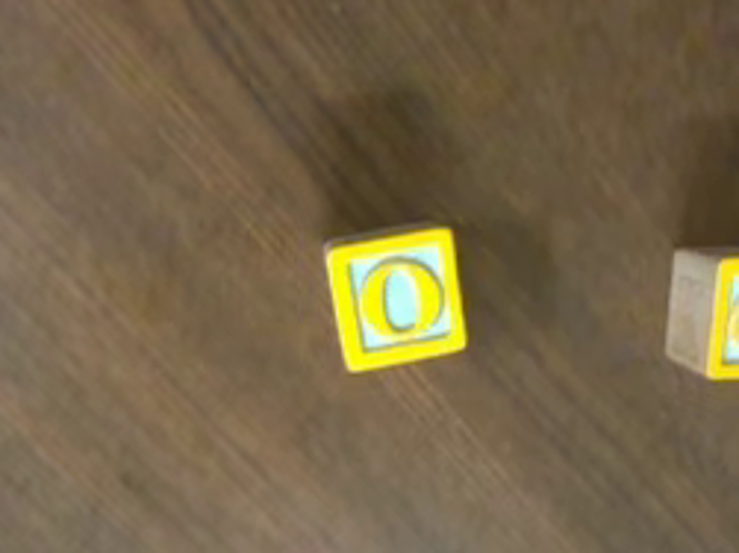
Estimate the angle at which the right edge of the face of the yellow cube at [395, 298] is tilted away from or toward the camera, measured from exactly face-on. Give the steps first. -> Normal (right, down, forward): (0.08, 0.11, -0.99)
Result: Away by 6 degrees
